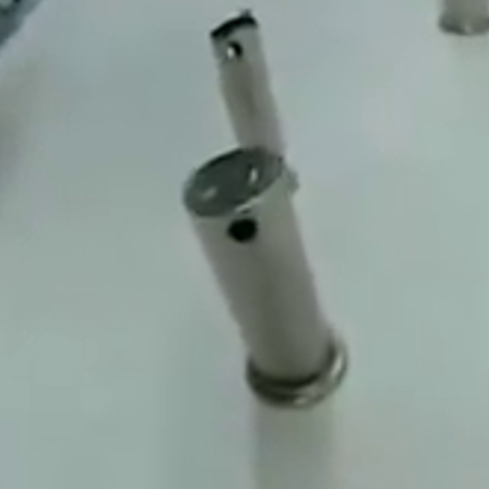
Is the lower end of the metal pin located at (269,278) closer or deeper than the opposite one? Deeper.
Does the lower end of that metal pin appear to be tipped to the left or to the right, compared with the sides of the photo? Right.
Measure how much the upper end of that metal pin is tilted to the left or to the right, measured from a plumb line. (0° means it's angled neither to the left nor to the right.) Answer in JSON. {"direction": "none", "degrees": 0}
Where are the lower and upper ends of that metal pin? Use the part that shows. (312,404) and (231,151)
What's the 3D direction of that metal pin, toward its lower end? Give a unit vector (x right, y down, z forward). x=0.25, y=0.69, z=0.68
